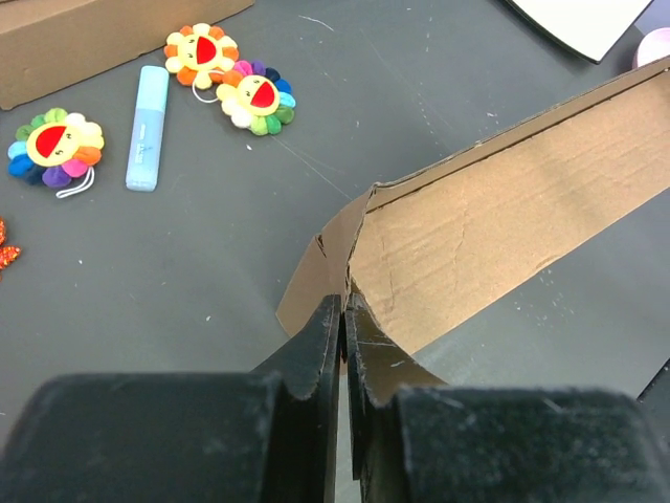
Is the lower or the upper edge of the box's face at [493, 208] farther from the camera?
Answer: upper
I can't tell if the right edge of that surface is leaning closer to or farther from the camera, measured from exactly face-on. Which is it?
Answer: farther
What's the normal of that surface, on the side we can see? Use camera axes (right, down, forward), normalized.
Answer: x=0.19, y=-0.34, z=-0.92
